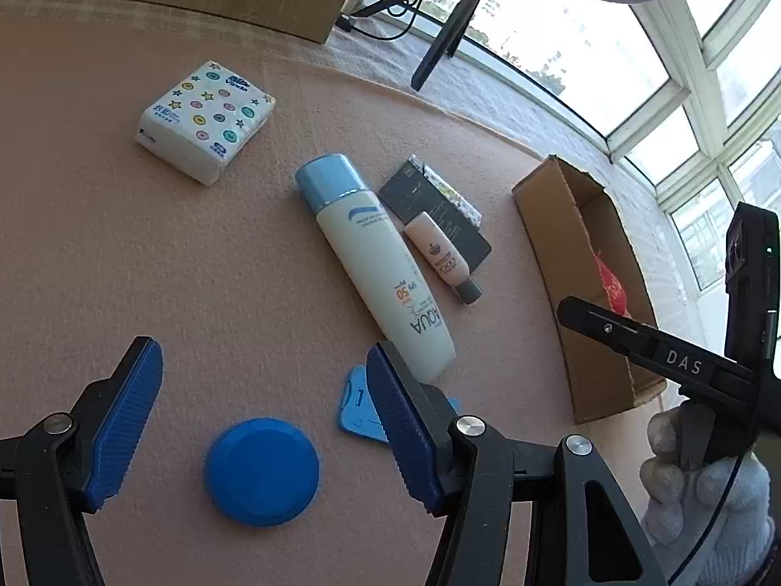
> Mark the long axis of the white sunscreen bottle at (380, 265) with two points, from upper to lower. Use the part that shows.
(314, 158) and (441, 375)
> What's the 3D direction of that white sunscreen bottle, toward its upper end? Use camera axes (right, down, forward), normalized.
[-0.51, -0.86, -0.03]
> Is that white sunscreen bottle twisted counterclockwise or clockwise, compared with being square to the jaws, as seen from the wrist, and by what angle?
Counterclockwise by 32 deg.
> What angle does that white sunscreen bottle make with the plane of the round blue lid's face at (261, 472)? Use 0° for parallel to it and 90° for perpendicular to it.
2 deg.
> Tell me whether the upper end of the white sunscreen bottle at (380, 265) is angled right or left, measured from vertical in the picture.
Left.
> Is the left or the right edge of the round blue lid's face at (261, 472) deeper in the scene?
The right edge.
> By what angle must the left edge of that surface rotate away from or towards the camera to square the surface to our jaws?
Turn it away from the camera by 21 deg.
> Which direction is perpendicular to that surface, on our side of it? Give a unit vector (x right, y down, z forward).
[0.60, -0.38, -0.70]
